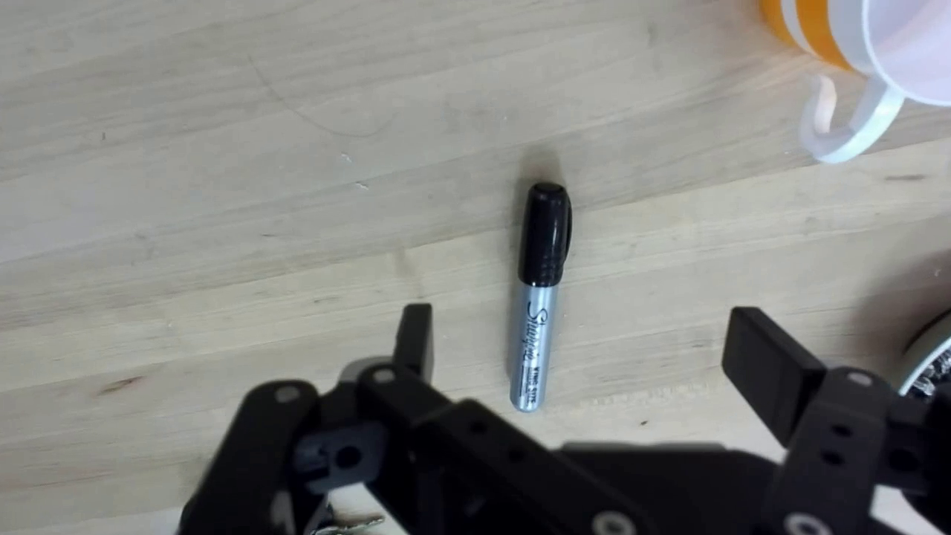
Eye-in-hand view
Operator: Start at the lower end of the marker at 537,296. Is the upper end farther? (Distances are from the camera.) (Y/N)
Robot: N
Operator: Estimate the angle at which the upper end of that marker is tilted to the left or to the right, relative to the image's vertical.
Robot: Right by 7 degrees.
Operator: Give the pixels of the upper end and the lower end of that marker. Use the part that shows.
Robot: 550,182 and 523,412
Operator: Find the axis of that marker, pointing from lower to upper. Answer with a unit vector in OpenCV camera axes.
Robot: x=0.04, y=-0.85, z=-0.52
